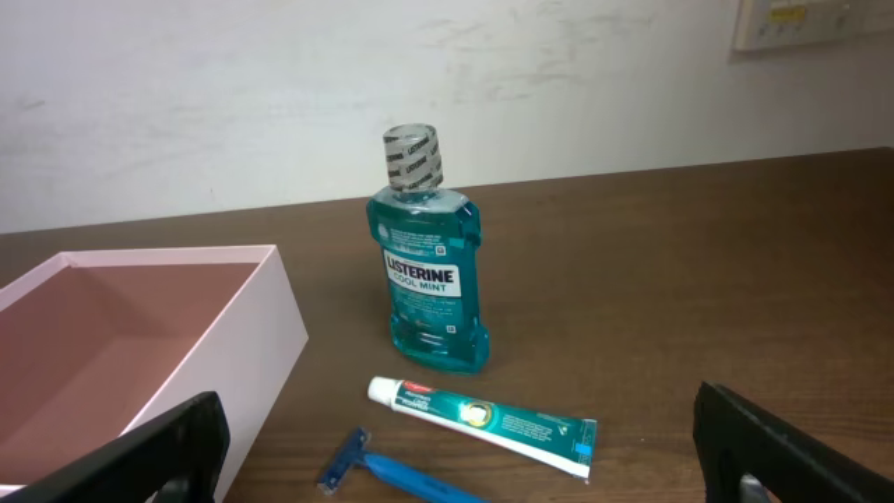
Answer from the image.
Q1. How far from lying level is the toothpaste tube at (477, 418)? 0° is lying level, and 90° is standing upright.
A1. 3°

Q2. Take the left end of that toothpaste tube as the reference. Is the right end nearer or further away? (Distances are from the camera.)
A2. nearer

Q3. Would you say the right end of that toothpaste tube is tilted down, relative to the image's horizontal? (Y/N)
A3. Y

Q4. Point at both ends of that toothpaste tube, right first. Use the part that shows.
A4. (593, 451) and (368, 386)

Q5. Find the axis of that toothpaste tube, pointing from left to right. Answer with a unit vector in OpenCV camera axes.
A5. x=0.93, y=0.15, z=-0.35

